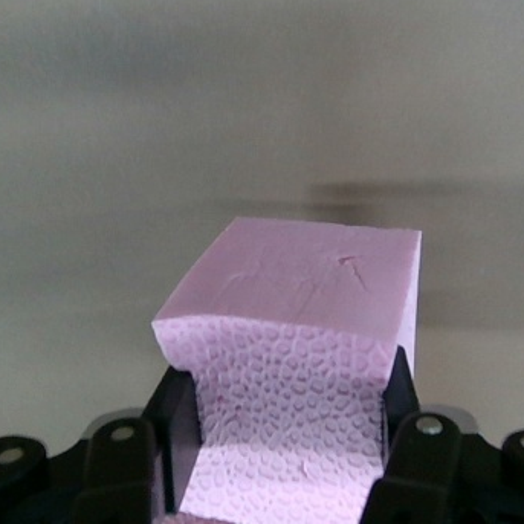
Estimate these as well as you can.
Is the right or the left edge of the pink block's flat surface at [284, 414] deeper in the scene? left
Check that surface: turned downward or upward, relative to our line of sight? down
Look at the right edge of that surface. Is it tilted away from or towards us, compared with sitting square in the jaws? towards
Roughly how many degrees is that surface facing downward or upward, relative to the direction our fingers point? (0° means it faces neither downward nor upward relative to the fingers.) 10° down
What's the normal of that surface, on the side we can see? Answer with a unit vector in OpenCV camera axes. x=-0.27, y=0.43, z=-0.86
